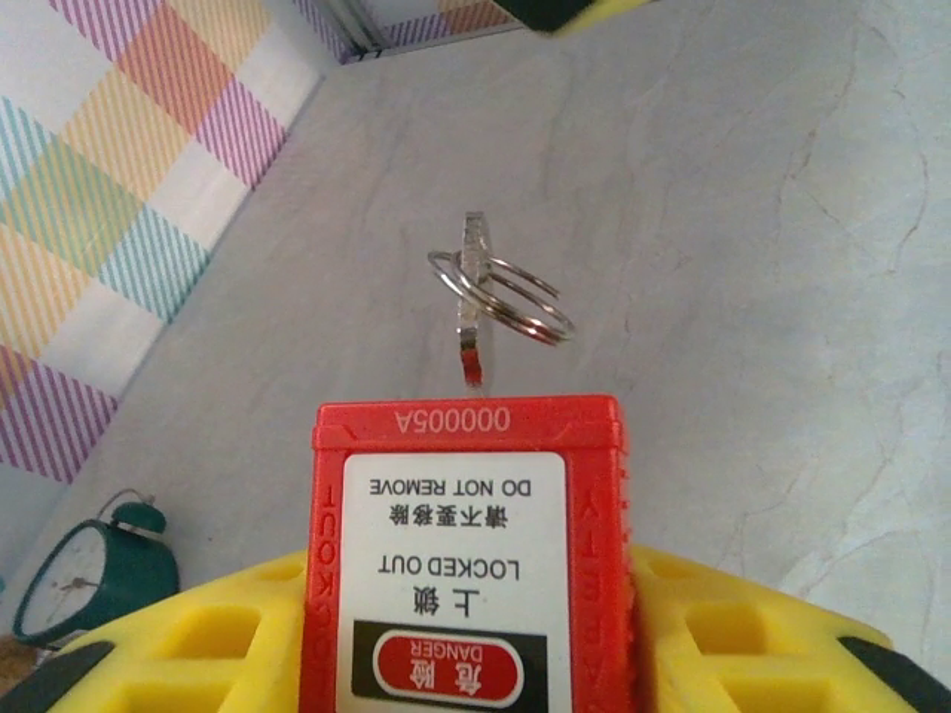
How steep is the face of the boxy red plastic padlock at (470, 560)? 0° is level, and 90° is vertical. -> 22 deg
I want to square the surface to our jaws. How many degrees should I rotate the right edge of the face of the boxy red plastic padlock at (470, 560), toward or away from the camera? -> Turn it away from the camera by 14 deg
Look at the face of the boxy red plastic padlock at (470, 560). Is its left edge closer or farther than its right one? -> Farther
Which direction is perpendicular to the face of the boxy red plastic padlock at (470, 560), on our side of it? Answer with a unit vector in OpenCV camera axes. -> [-0.22, -0.23, -0.95]
